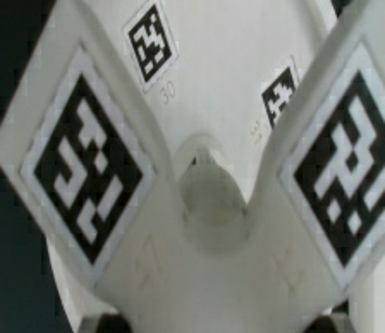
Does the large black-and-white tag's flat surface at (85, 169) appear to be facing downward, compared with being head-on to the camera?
yes
